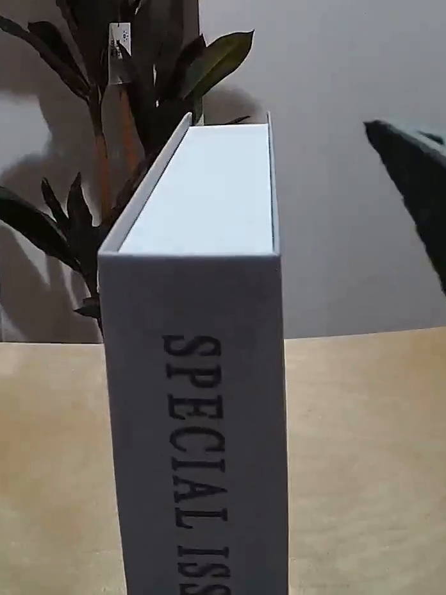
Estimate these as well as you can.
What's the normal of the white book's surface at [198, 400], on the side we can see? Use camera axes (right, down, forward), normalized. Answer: (-0.04, 0.45, -0.89)
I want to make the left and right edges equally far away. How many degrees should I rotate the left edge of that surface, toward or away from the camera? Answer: Turn it toward the camera by 5°
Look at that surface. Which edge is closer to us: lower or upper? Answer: Upper
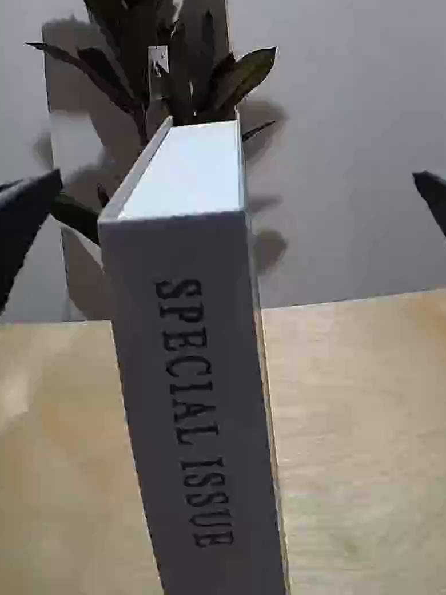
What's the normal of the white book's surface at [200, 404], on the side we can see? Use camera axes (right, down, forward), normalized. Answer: (-0.05, 0.44, -0.89)
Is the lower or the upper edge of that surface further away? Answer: Lower
